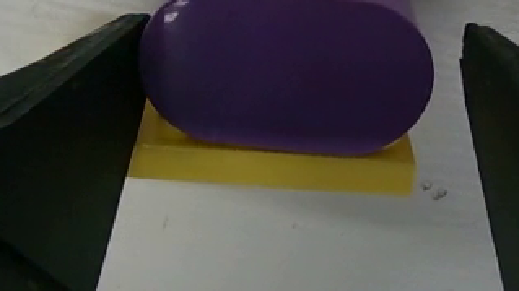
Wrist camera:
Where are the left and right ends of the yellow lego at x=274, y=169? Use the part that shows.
x=131, y=156 and x=414, y=181
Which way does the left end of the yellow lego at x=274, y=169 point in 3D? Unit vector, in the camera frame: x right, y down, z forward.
x=-0.98, y=-0.10, z=-0.15
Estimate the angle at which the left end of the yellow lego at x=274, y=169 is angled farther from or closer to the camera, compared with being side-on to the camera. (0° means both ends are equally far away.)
11 deg closer
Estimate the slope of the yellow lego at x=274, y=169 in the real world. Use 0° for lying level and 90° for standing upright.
8 deg
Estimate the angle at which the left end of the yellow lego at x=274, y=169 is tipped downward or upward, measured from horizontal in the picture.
5 deg up
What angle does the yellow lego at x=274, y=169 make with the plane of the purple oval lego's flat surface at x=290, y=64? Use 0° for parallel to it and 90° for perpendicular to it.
5 deg
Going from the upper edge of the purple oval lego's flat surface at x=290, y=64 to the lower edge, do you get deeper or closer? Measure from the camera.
deeper
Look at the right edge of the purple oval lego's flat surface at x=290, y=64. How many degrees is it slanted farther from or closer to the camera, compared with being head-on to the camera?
2 deg farther
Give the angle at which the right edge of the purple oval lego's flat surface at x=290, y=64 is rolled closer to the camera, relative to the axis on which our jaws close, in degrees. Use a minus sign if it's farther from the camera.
-6
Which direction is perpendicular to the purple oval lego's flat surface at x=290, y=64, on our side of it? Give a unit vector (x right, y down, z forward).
x=0.00, y=0.51, z=-0.86
